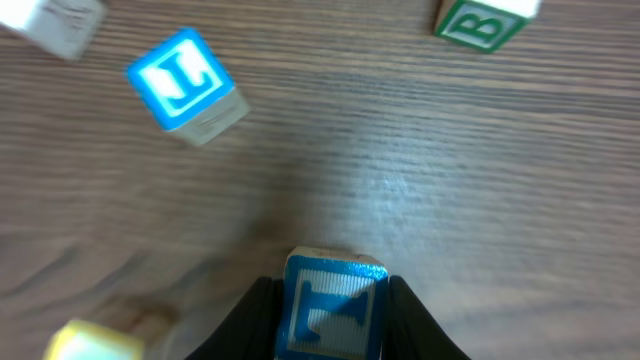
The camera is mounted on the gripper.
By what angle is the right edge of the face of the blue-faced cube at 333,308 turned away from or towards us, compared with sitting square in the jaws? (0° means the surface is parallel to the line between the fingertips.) 5 degrees towards
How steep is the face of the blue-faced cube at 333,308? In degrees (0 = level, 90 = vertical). 5 degrees
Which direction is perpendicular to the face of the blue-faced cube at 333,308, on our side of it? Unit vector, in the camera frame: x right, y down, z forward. x=-0.08, y=-0.08, z=-0.99
